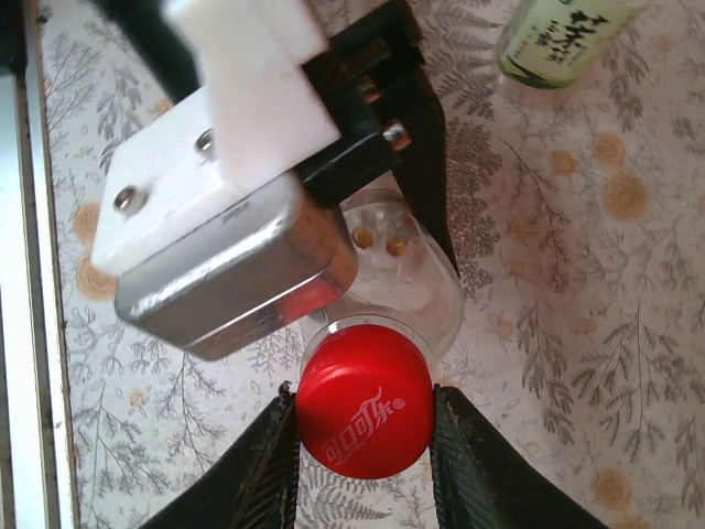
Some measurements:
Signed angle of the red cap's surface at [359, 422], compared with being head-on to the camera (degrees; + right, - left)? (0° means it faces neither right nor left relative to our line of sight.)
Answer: -4
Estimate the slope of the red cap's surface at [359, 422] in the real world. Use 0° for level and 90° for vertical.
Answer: 23°
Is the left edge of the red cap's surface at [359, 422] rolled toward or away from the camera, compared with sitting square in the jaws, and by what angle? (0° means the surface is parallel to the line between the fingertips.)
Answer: 4° away
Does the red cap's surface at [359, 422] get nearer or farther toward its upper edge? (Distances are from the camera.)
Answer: Nearer
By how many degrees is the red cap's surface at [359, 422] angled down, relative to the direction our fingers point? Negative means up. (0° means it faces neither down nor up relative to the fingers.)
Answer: -11
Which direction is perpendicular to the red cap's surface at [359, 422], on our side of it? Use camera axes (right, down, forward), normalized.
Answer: [-0.07, 0.27, -0.96]
